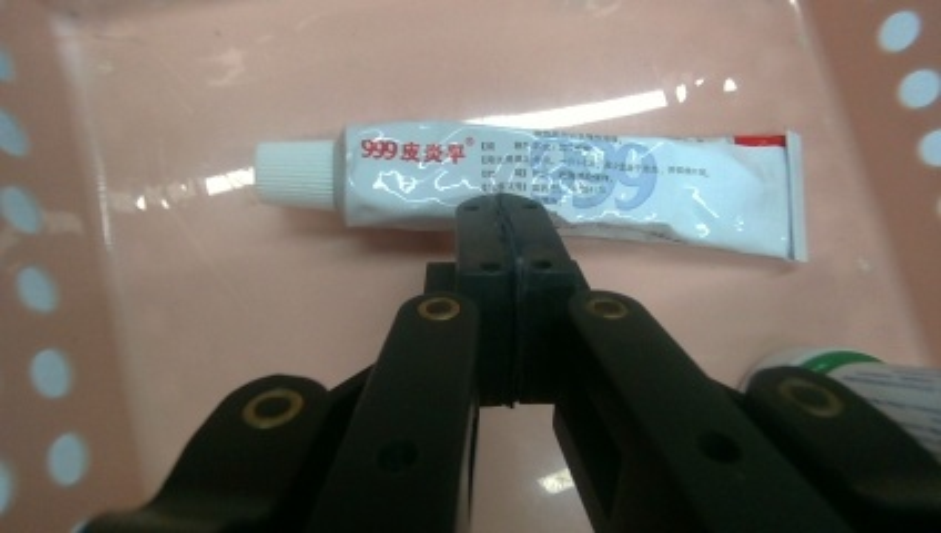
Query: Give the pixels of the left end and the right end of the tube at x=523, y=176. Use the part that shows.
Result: x=256, y=161 and x=817, y=195
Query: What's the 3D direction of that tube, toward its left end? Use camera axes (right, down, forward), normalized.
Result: (-0.98, -0.02, -0.18)
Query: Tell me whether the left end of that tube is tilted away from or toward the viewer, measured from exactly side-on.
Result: Toward.
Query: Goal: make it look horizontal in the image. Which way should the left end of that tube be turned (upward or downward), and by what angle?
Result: Turn it down by 3 deg.
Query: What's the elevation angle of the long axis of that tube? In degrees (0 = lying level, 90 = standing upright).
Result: 4 deg.
